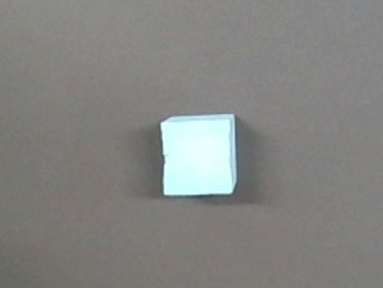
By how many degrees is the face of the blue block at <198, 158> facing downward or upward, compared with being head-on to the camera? Down by 6 degrees.
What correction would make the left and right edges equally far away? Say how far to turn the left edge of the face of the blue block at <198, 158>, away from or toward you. Turn it toward me by 7 degrees.
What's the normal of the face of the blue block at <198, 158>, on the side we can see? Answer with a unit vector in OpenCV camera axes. [-0.12, 0.08, -0.99]
